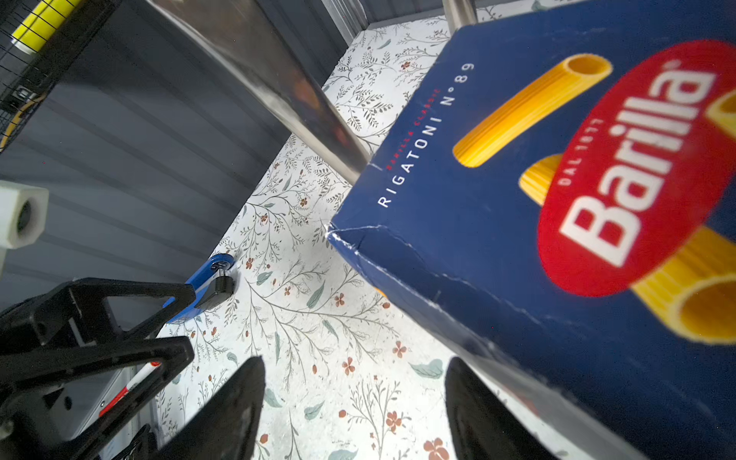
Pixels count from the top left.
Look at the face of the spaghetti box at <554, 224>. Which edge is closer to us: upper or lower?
The lower edge
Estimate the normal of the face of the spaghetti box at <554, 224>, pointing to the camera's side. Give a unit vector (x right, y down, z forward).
[-0.51, -0.45, -0.73]
